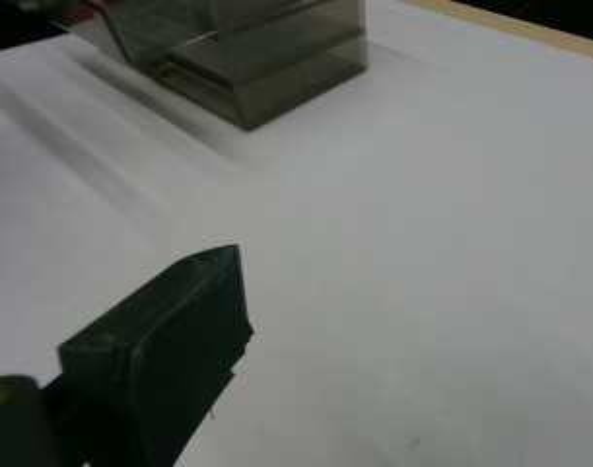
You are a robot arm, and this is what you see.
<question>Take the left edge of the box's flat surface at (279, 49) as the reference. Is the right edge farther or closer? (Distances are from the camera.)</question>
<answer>Farther</answer>
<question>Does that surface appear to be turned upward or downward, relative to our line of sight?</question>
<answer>Down</answer>
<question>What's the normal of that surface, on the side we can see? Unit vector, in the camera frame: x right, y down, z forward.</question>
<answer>[0.66, 0.45, -0.60]</answer>
